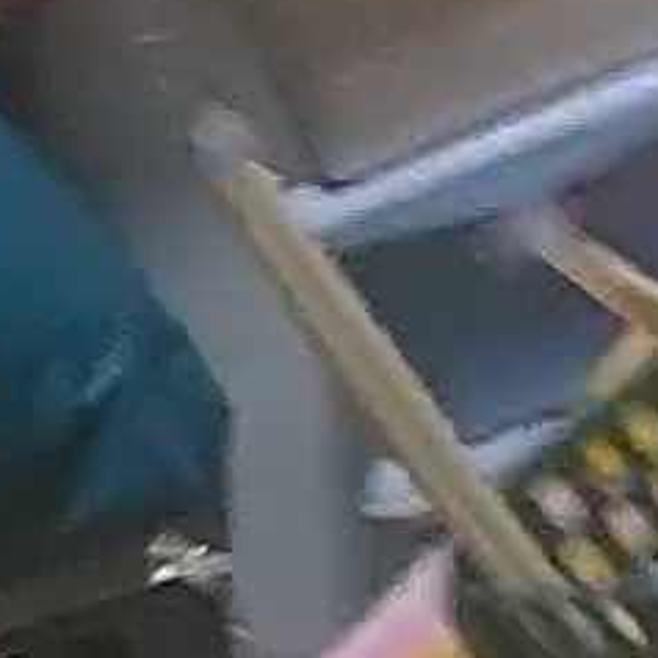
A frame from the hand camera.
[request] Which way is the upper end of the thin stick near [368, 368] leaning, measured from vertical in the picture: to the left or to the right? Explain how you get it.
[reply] Ends: upper [202, 124]; lower [546, 608]
Result: Left
